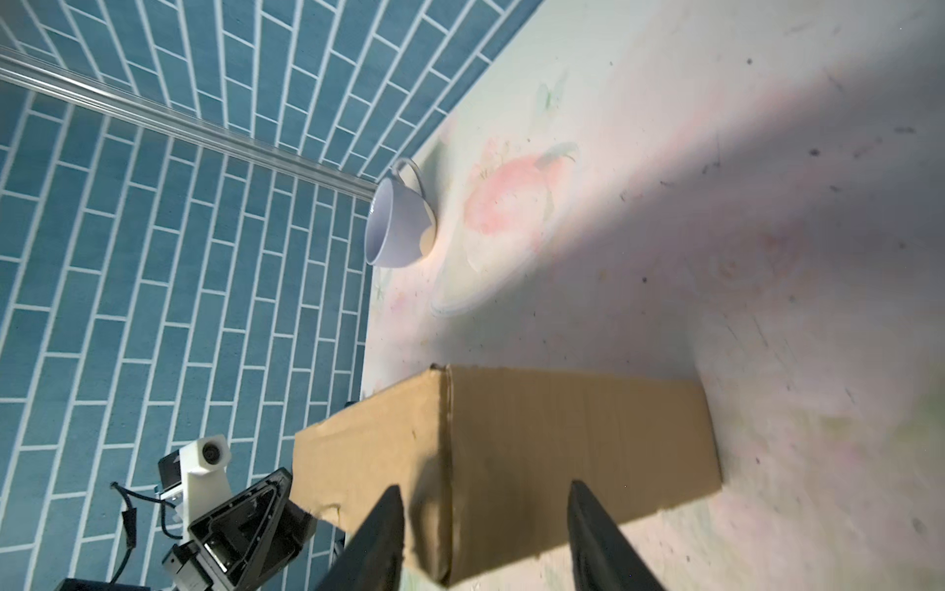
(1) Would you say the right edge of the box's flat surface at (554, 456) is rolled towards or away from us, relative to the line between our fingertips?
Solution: Away from us
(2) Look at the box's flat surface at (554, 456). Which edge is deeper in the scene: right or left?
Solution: The right edge
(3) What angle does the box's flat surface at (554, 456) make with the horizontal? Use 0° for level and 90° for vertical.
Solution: 90 deg
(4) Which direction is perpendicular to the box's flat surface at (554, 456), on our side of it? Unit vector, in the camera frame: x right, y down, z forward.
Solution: [0.56, -0.29, -0.77]
